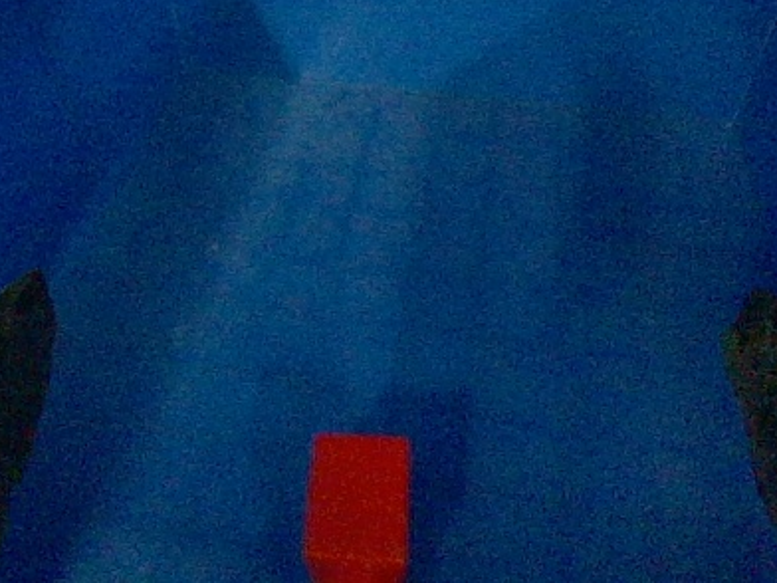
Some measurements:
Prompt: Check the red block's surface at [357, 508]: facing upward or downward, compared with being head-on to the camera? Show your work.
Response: Normal (right, down, forward): x=-0.01, y=-0.61, z=-0.79
Result: upward

